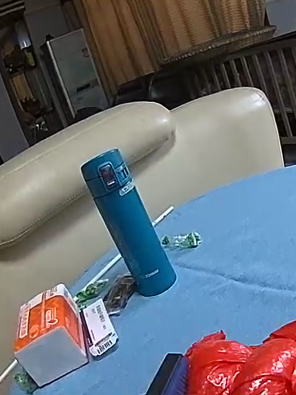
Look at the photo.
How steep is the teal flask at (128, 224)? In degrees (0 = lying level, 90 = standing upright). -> 89°
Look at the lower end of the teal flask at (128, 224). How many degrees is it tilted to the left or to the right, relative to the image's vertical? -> Right by 25°
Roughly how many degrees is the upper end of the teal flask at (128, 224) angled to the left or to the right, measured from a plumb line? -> 0°
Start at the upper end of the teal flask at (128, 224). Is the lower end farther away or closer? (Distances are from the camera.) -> Farther away
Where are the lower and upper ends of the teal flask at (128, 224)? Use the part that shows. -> (162, 293) and (98, 155)
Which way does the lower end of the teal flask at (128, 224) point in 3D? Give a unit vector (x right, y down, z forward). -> [0.38, 0.87, 0.31]
